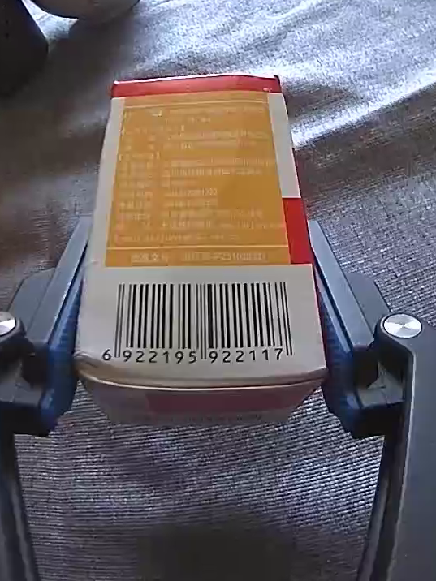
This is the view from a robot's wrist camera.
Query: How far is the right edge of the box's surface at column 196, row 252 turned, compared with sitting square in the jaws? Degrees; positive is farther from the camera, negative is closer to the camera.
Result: -3
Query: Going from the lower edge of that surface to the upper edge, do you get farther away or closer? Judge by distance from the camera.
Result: farther away
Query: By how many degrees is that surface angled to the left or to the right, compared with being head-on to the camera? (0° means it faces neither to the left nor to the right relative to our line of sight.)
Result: to the left by 3 deg
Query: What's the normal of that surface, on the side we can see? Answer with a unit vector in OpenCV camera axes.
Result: x=-0.01, y=-0.41, z=-0.91
